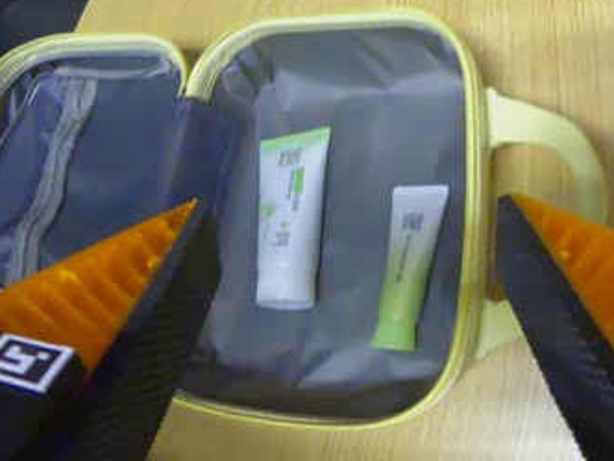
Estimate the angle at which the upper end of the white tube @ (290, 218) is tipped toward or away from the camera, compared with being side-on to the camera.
away from the camera by 20 degrees
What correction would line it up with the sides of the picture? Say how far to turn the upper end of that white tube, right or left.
turn it left by 3 degrees
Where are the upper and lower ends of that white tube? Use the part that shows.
(295, 126) and (286, 309)
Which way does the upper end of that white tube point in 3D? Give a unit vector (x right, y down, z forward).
[0.03, -0.95, 0.31]
